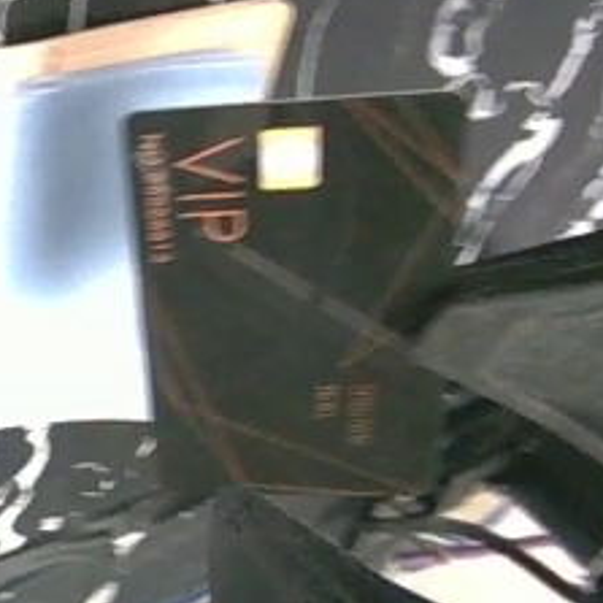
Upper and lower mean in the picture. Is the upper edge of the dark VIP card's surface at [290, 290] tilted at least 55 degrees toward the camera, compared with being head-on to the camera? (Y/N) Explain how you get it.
Normal (right, down, forward): x=0.03, y=0.53, z=-0.85
Result: N
